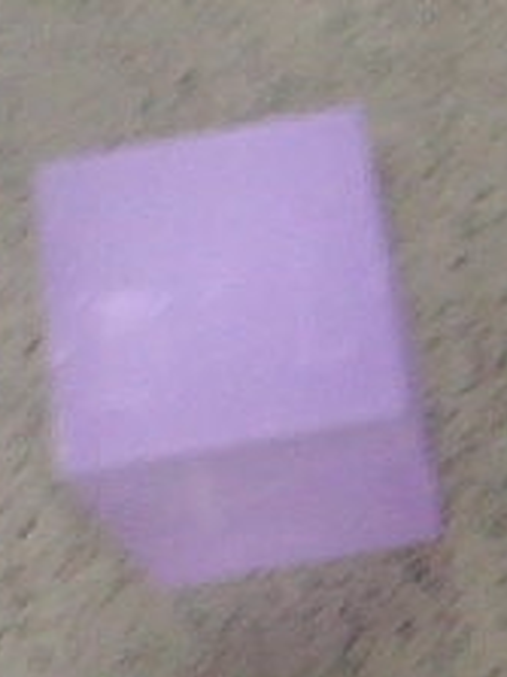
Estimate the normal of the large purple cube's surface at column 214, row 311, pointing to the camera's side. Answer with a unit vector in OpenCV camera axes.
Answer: (-0.20, -0.46, -0.86)
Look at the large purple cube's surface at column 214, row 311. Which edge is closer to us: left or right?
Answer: right
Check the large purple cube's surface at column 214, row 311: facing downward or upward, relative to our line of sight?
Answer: up
